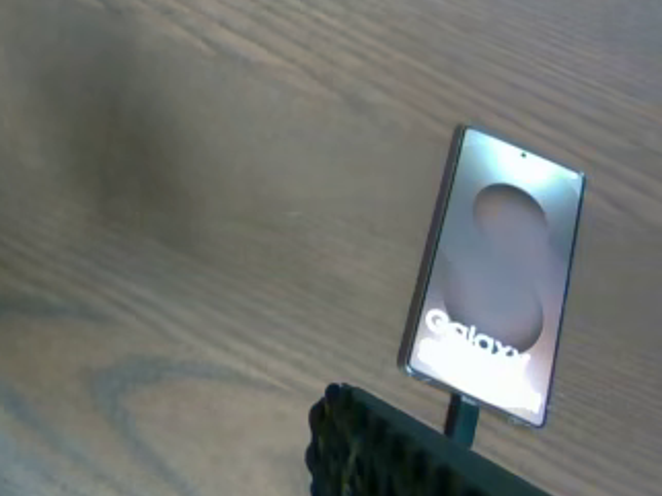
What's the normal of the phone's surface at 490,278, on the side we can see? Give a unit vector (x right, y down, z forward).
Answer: [0.48, -0.25, -0.84]
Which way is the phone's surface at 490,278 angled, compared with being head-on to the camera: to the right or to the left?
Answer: Right
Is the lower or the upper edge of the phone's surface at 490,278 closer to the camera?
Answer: Lower
